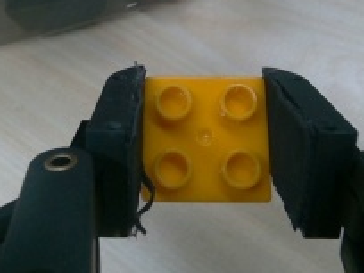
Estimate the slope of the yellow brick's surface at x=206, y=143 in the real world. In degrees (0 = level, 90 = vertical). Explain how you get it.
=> Normal (right, down, forward): [-0.04, -0.03, -1.00]
Up: [-0.10, -0.26, -0.96]
Result: 14°
